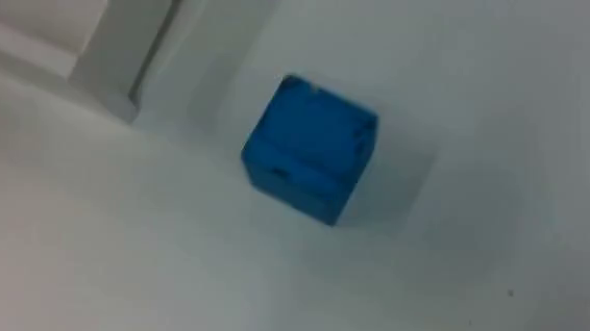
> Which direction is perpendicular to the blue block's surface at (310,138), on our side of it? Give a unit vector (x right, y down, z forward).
(-0.05, -0.34, -0.94)
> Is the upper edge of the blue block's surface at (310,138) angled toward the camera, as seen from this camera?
No
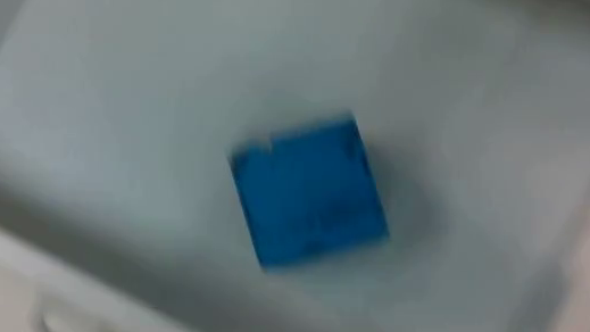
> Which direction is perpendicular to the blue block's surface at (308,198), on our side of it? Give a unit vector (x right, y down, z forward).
(-0.05, -0.21, -0.98)
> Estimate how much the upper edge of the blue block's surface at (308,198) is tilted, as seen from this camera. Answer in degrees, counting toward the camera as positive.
-10
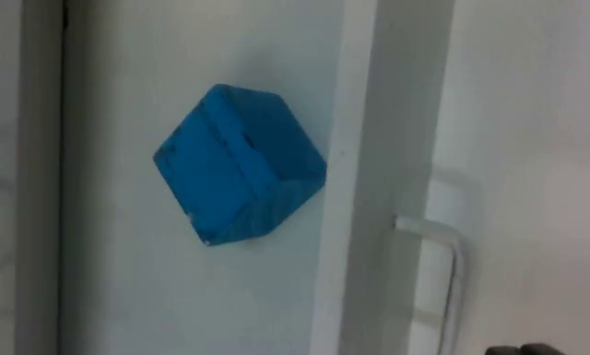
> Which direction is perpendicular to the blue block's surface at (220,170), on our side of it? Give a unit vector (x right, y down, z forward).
(-0.52, -0.01, -0.85)
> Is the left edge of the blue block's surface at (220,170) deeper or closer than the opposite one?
Deeper
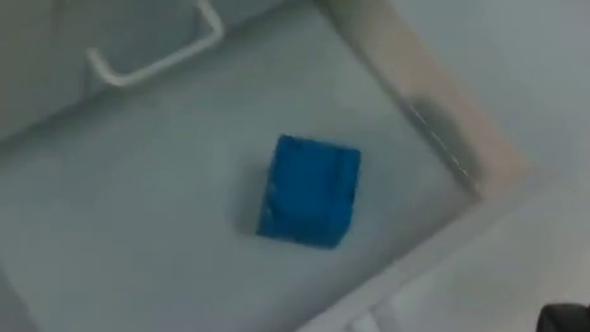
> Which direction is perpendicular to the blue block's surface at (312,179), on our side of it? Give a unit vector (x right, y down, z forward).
(0.09, -0.35, -0.93)
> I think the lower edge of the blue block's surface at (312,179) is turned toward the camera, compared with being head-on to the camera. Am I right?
Yes
